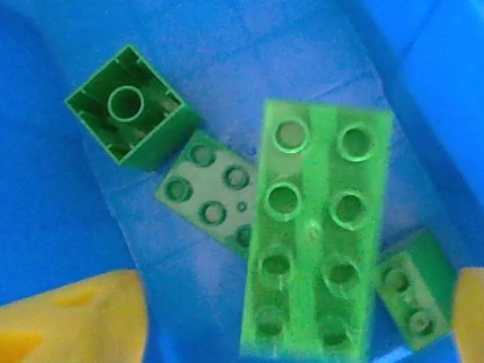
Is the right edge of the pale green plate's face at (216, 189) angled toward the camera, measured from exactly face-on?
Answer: yes
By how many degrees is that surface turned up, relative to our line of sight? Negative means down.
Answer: 1
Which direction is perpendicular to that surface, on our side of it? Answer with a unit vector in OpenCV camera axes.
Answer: [-0.16, -0.03, -0.99]
